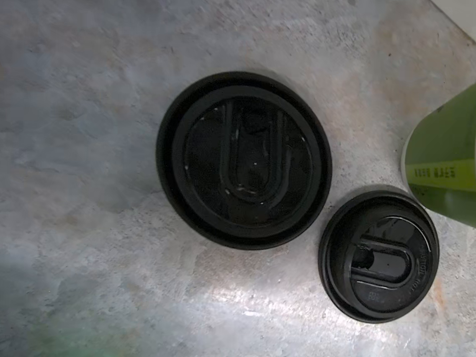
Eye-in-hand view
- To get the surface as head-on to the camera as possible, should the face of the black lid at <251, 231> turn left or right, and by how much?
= Turn it 2 degrees right
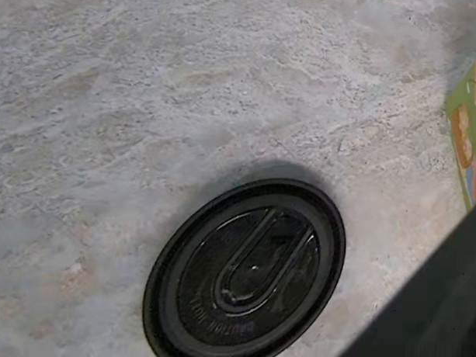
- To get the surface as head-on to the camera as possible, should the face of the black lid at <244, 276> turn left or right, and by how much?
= Turn it 1 degree left
